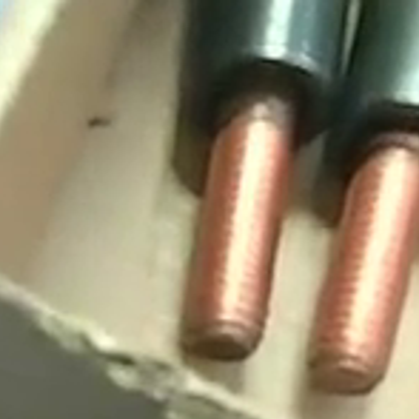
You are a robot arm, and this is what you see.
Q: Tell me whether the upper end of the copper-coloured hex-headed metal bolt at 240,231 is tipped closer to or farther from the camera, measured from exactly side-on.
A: Farther.
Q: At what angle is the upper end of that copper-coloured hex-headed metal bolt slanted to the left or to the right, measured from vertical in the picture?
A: 11° right.
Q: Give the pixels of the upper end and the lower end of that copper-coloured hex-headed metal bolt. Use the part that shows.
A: 266,92 and 215,360
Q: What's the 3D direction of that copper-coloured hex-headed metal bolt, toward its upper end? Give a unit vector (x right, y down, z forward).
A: (0.16, -0.86, 0.49)
